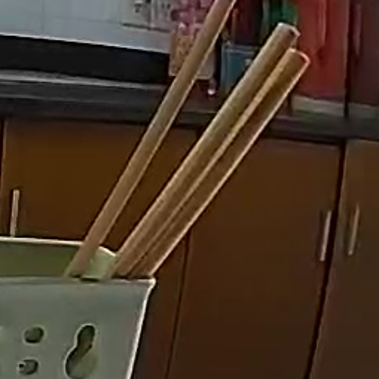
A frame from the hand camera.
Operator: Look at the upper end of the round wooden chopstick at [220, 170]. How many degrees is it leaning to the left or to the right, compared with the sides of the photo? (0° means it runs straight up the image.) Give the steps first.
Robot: Ends: upper [302, 53]; lower [132, 284]
Result: right by 36 deg
